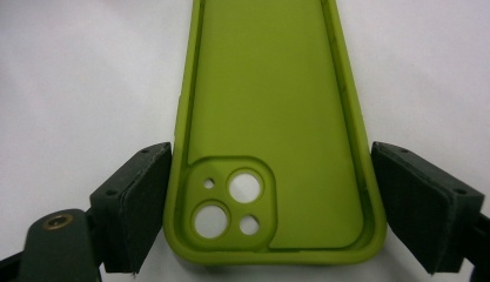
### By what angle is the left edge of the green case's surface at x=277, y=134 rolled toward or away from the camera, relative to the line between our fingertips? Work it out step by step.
Normal (right, down, forward): [0.00, -0.43, -0.91]
Line between the fingertips: [1.00, 0.01, -0.01]
Result: 0 degrees

